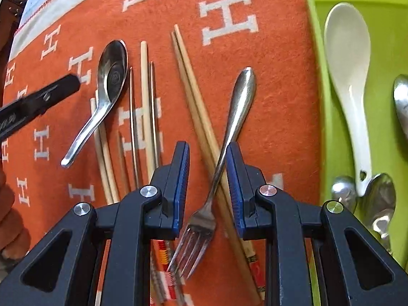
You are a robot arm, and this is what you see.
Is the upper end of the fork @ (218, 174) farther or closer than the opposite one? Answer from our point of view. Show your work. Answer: Ends: upper (249, 67); lower (181, 277)
Axis, lower to upper (right, down, forward): (0.29, -0.95, -0.15)
Result: Closer.
